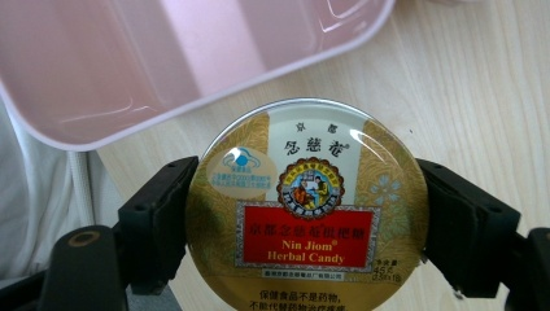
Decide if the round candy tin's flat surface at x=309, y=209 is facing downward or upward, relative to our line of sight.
downward
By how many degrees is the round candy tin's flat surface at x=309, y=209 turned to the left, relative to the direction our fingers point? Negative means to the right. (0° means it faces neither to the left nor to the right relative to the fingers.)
1
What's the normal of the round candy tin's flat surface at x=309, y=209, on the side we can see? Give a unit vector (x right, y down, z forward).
[-0.02, 0.20, -0.98]
